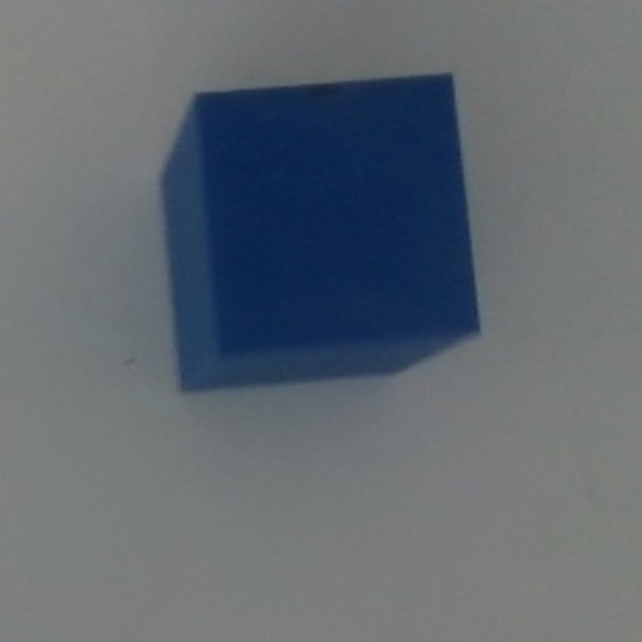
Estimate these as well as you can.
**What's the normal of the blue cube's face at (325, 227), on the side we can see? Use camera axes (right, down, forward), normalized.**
x=0.23, y=-0.17, z=-0.96

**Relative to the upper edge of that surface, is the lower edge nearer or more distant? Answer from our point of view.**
nearer

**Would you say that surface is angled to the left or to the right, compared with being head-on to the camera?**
to the right

